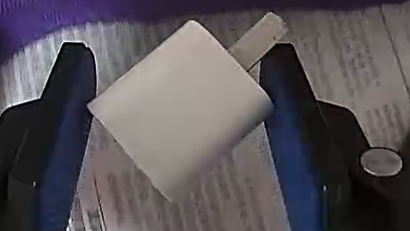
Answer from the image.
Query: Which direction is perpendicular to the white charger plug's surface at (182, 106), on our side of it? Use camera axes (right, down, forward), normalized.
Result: [0.05, -0.13, -0.99]
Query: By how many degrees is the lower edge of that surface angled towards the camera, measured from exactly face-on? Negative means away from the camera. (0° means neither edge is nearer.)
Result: 8
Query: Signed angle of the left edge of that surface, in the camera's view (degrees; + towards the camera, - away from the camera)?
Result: 0
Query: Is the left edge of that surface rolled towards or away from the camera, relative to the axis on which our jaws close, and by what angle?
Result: 1 deg away
